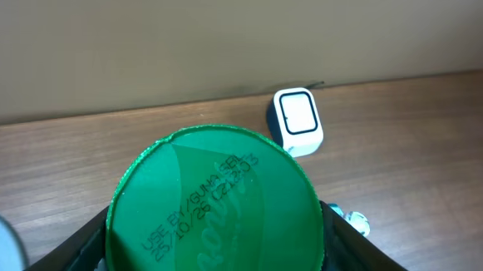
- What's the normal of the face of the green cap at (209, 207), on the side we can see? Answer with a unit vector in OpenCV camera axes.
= x=0.13, y=-0.06, z=-0.99
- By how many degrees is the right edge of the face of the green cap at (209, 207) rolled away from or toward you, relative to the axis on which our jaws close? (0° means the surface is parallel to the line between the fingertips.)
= 2° away from me
